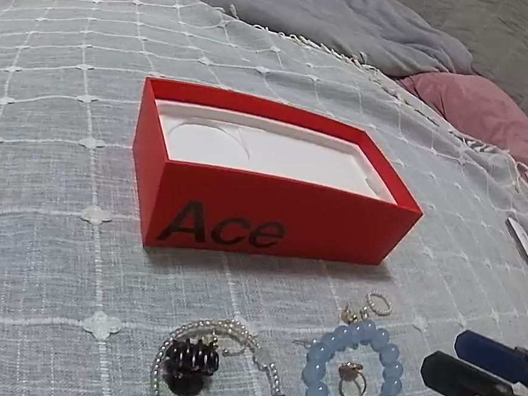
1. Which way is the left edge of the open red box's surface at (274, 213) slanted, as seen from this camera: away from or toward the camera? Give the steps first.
Normal (right, down, forward): (0.28, 0.68, -0.68)
Result: toward
